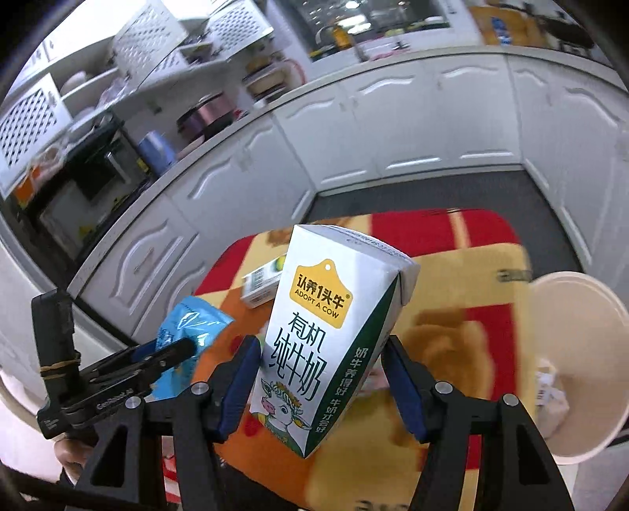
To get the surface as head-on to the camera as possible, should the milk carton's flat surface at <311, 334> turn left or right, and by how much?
turn it 37 degrees right
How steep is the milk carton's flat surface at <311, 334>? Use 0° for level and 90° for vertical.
41 degrees
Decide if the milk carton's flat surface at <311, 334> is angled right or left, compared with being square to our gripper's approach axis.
left
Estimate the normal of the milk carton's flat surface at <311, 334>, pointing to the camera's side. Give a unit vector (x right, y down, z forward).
(-0.58, -0.05, -0.81)
